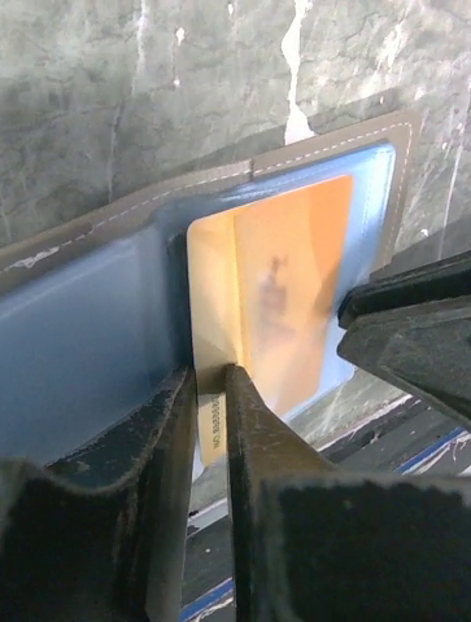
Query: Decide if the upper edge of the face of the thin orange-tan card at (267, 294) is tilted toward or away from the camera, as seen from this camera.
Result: Toward the camera
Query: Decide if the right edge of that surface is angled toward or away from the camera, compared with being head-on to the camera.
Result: Away from the camera
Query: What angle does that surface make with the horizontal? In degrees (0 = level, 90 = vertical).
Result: 3 degrees
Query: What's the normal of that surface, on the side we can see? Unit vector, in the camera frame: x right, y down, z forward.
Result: x=0.60, y=0.44, z=-0.67
